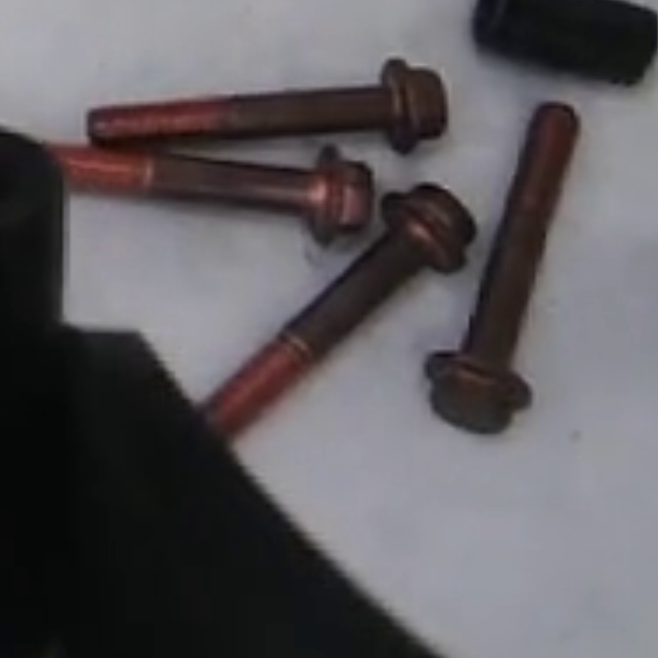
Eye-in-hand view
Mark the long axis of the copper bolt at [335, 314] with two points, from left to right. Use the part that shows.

[215, 428] and [458, 199]

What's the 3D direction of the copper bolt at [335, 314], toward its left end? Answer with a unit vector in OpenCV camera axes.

[-0.68, 0.65, -0.34]

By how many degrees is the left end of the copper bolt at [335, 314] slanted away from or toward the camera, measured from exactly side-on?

21° toward

